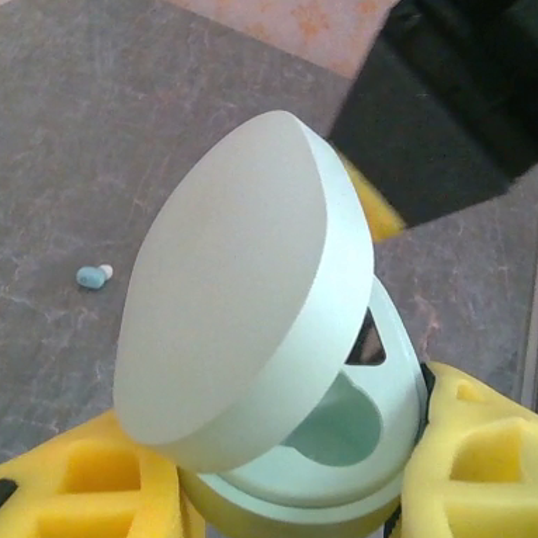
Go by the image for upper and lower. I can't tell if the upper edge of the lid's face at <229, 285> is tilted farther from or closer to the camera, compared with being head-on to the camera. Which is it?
Farther from the camera

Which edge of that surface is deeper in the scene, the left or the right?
The left edge

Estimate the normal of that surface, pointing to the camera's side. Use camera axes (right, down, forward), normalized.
(-0.70, -0.49, -0.52)

